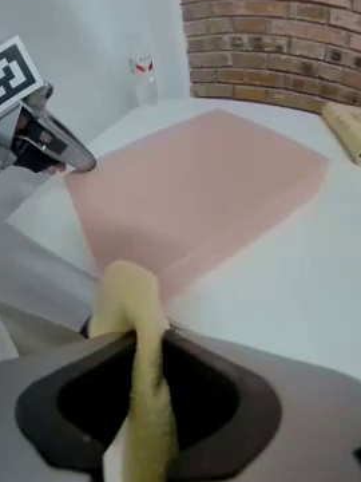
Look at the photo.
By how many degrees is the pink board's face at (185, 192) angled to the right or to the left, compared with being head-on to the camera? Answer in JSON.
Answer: {"direction": "left", "degrees": 6}
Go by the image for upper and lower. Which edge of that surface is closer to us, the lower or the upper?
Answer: lower
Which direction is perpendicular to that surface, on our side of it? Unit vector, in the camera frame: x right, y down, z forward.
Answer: (-0.08, -0.55, -0.83)
